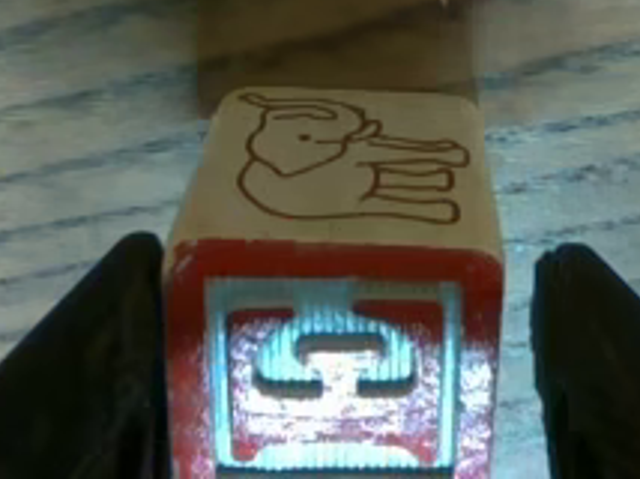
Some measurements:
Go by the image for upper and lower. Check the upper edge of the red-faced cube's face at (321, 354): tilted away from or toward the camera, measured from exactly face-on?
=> Toward the camera.
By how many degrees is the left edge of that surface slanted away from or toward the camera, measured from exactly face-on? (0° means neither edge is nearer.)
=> Away from the camera by 1°.
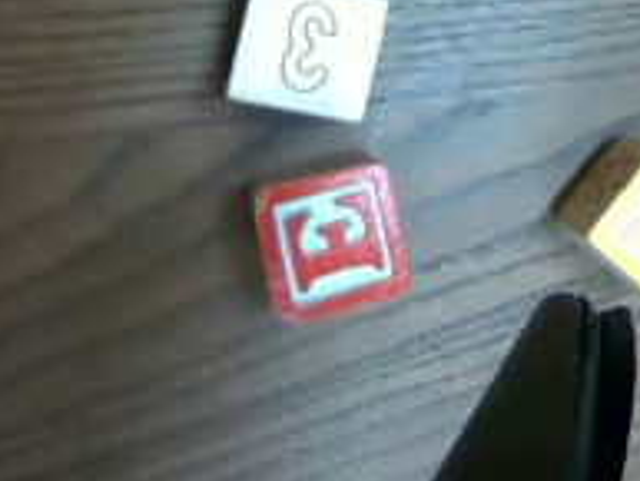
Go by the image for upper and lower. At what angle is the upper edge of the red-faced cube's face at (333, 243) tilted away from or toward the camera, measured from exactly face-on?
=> Toward the camera by 8°.
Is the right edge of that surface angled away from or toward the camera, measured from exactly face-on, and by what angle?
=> Away from the camera by 6°.
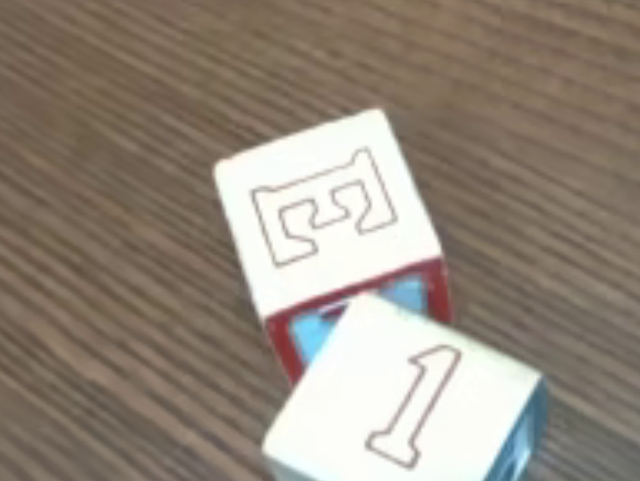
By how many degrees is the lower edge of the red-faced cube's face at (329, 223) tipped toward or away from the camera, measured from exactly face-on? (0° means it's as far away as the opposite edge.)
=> Toward the camera by 32°.
